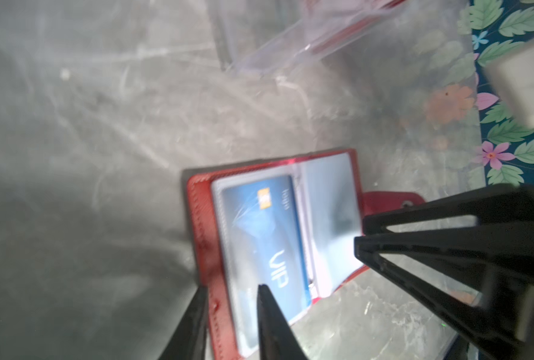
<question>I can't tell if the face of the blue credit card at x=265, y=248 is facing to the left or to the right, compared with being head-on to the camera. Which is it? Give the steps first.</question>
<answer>Normal (right, down, forward): (0.60, -0.02, -0.80)
Result: To the right.</answer>
